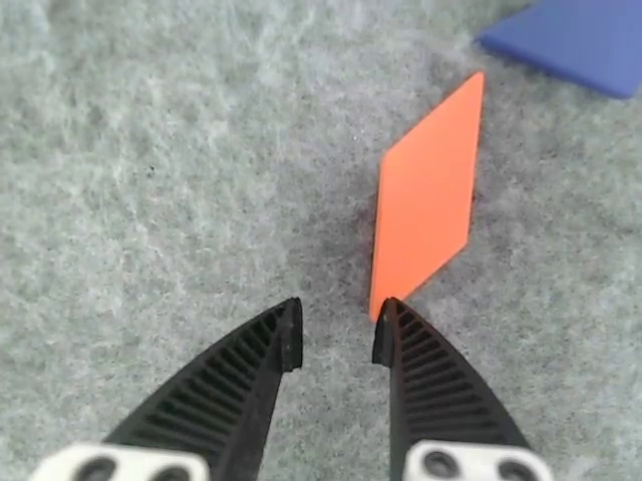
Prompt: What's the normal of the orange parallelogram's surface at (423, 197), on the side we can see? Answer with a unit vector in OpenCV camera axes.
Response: [0.03, 0.15, -0.99]

